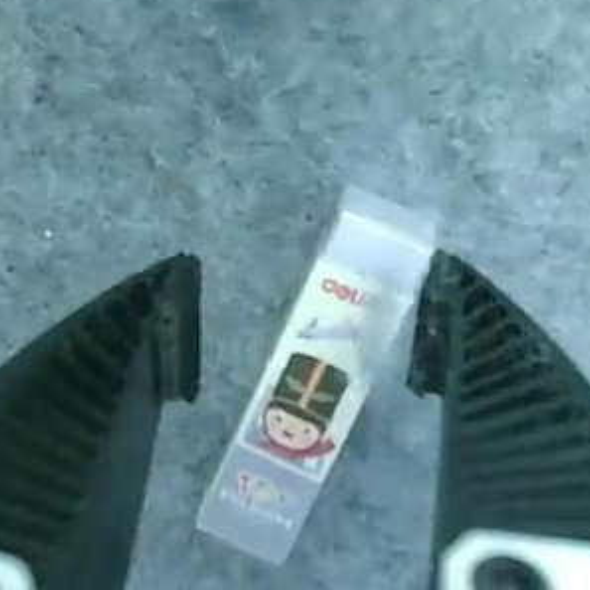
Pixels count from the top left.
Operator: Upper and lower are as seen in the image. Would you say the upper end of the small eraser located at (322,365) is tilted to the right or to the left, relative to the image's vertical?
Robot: Right.
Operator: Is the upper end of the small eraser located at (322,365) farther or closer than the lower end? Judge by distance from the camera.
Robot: Closer.
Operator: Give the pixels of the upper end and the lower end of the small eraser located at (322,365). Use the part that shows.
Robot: (402,200) and (234,548)
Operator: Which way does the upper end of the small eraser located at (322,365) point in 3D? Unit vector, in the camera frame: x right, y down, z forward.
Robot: x=0.41, y=-0.85, z=-0.33
